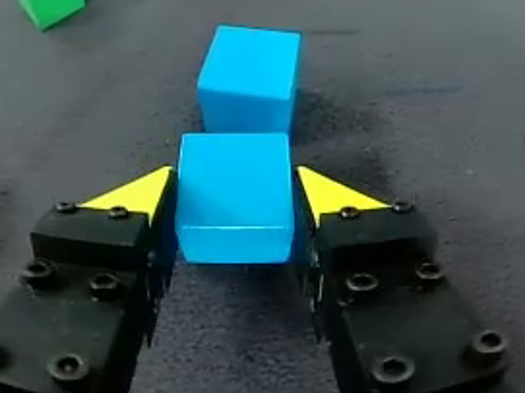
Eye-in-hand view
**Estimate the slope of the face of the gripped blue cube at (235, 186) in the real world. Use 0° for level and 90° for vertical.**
2°

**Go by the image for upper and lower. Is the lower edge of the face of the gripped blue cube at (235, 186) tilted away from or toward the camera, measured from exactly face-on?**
toward

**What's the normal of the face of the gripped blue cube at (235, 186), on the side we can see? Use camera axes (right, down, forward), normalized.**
x=0.01, y=-0.47, z=-0.88

